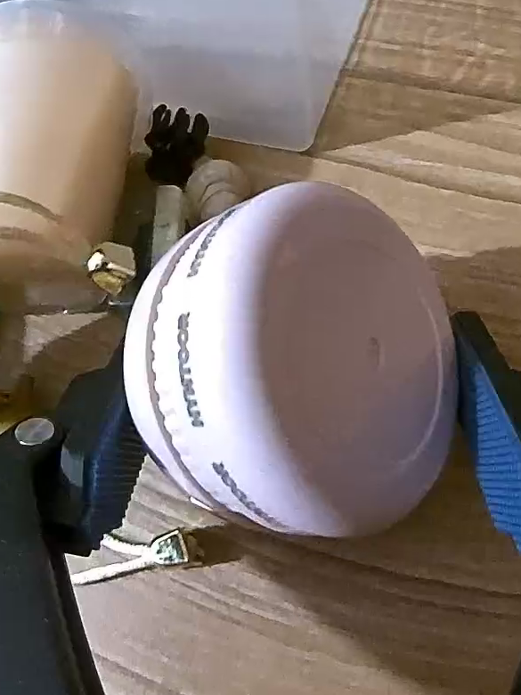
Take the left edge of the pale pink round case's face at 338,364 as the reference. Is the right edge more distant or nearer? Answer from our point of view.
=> more distant
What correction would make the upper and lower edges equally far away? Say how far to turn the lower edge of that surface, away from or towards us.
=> turn it away from us by 8°
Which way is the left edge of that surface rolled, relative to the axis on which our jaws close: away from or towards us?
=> towards
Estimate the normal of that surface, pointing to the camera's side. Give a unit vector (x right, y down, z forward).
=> [0.60, -0.11, -0.80]
